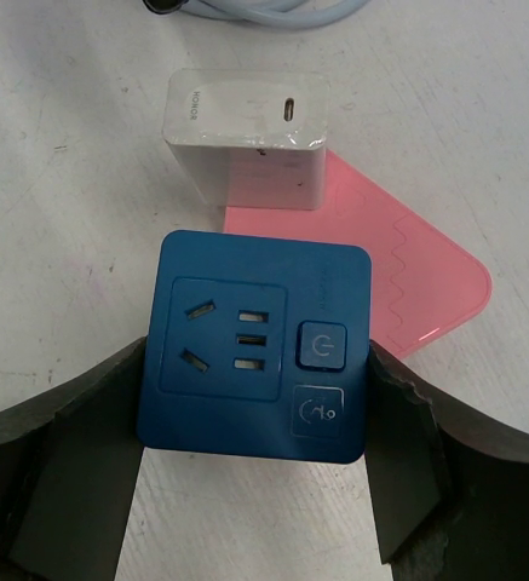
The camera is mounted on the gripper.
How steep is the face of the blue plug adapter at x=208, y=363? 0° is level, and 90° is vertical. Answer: 8°
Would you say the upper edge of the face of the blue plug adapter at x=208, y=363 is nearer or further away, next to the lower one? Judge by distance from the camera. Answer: further away
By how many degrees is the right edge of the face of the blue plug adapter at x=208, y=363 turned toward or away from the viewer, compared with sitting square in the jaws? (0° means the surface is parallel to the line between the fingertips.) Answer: away from the viewer by 2°
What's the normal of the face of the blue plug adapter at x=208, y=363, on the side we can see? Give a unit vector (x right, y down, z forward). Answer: [0.01, -0.29, -0.96]
